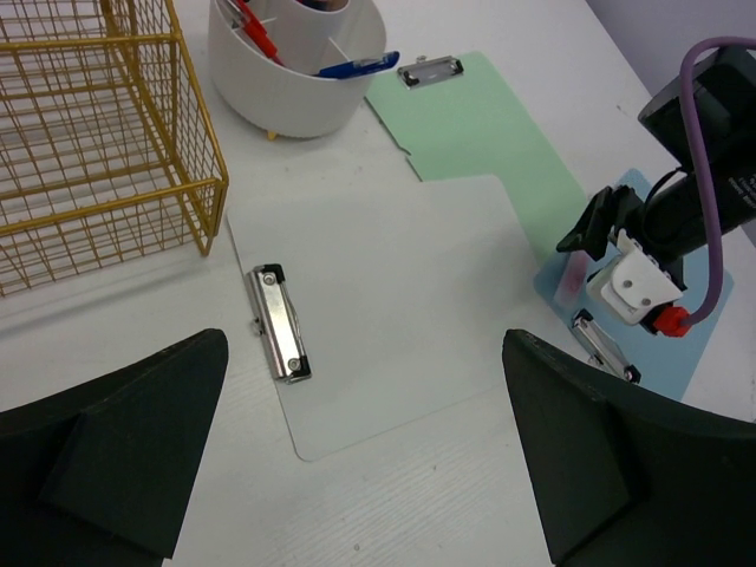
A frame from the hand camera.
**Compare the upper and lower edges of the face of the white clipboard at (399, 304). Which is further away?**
the upper edge

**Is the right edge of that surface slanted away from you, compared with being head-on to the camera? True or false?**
true

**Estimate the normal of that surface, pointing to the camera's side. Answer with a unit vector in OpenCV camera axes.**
[0.36, -0.37, -0.85]

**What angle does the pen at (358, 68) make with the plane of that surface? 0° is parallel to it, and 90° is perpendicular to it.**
42 degrees

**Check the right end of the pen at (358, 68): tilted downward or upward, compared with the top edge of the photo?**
up

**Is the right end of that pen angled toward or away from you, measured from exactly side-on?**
toward

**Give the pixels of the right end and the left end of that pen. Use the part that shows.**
(400, 60) and (317, 76)

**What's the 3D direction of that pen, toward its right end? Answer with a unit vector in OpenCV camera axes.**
[0.92, 0.00, -0.38]

